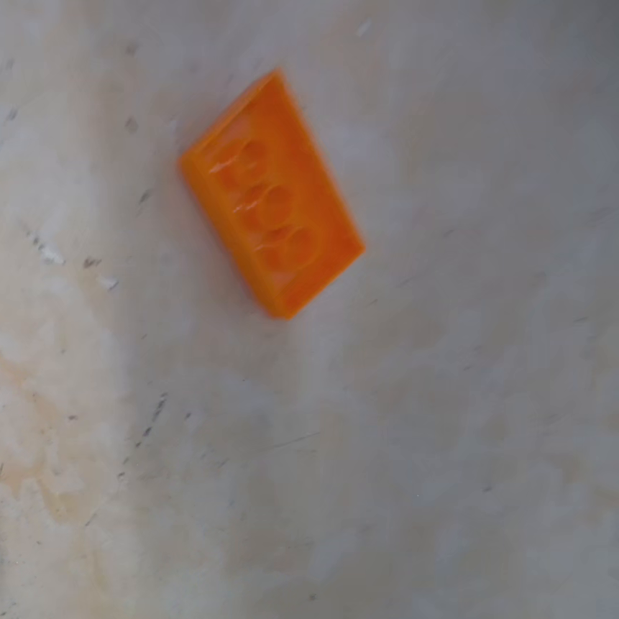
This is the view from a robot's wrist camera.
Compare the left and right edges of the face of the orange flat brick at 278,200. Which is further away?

The right edge

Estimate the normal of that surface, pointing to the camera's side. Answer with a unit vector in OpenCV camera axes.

x=0.68, y=0.10, z=-0.73

